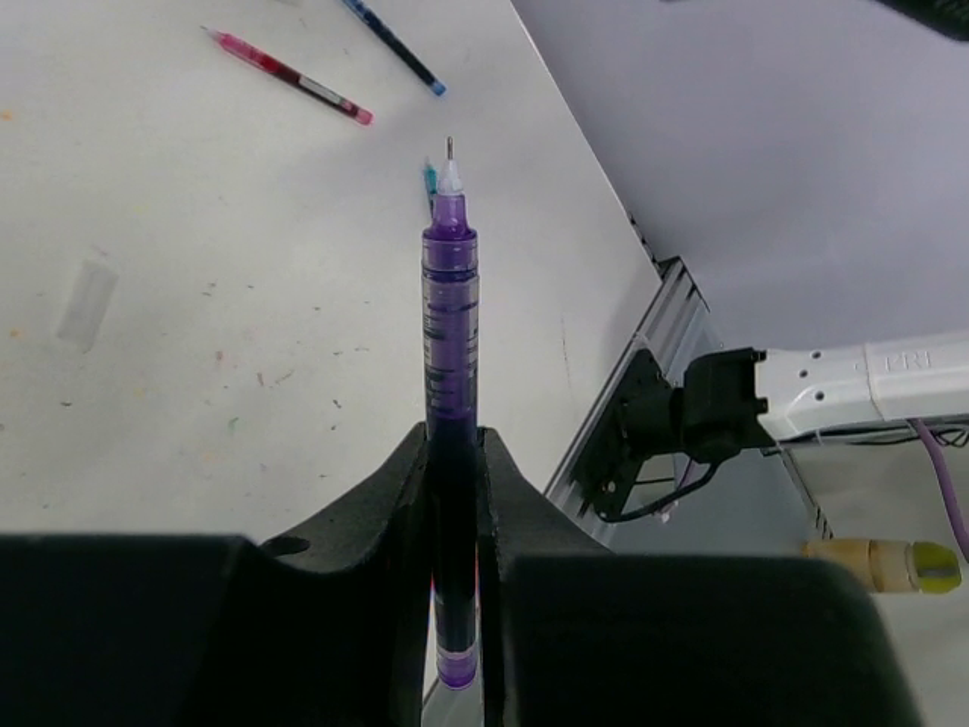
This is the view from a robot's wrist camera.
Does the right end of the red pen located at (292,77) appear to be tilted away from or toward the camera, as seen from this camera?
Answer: away
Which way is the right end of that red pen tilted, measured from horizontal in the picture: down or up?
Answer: down
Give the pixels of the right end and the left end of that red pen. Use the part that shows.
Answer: (371,120) and (203,28)
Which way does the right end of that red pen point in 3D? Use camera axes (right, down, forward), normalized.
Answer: (0.73, 0.21, 0.65)
